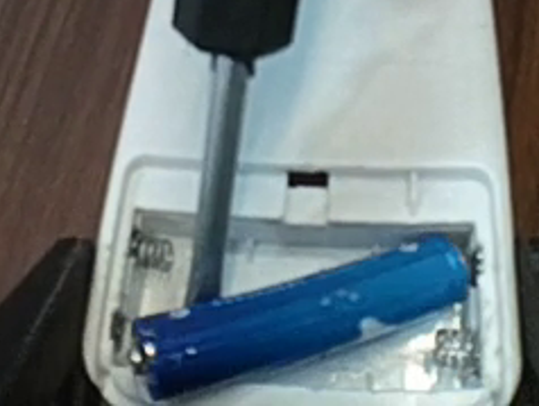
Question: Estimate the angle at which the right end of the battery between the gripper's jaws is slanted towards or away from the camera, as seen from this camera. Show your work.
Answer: Ends: right (469,263); left (132,363)
Axis, left to right (right, down, forward): (0.96, -0.27, 0.11)
Result: 7 degrees away

